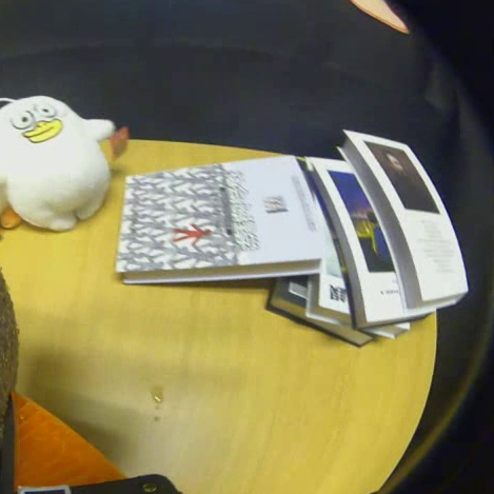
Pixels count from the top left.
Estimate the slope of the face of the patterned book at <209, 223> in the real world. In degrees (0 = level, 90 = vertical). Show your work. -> Normal (right, down, forward): (-0.01, -0.55, -0.83)
Up: (0.26, -0.51, -0.82)
Result: 16°.
